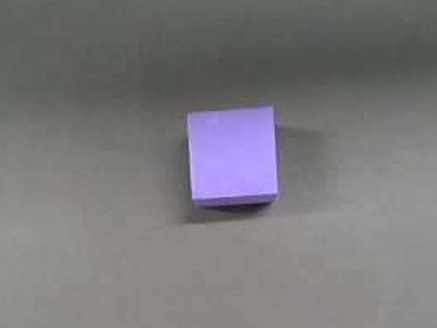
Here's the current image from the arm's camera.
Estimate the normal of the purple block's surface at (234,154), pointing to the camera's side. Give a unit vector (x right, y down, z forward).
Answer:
[-0.07, -0.12, -0.99]
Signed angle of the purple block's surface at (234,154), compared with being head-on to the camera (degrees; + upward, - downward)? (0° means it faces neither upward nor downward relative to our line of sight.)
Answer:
8
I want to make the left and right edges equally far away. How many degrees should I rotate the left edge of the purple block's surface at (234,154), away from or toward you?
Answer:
turn it toward me by 3°
